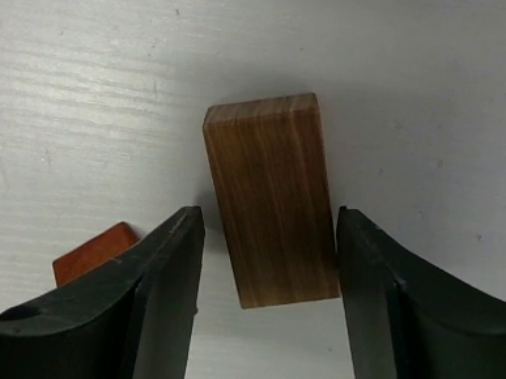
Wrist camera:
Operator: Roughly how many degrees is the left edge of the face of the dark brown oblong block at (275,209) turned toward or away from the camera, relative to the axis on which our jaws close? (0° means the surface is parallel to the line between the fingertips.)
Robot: 2 degrees away from the camera
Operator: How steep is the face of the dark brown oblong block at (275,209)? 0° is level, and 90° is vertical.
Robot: 3 degrees
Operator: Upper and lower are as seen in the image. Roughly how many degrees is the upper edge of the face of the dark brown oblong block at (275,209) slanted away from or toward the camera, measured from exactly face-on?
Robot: 30 degrees toward the camera
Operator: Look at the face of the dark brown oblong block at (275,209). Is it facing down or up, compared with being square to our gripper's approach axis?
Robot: up
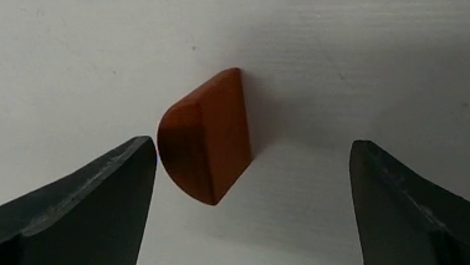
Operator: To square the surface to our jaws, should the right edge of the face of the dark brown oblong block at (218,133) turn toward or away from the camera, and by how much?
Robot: turn it 65 degrees toward the camera
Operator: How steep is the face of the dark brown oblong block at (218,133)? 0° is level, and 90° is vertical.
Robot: 87 degrees
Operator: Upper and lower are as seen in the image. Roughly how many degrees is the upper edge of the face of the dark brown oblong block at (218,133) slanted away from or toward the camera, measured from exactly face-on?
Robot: 5 degrees toward the camera
